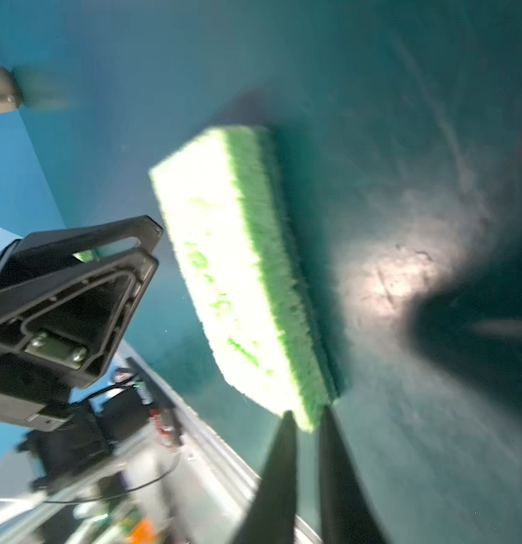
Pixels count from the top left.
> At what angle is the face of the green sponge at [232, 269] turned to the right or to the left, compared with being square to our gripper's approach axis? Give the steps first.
Normal (right, down, forward): (-0.75, 0.37, -0.55)
Fingers: (0.10, -0.51, 0.85)
Result: 42 deg left.
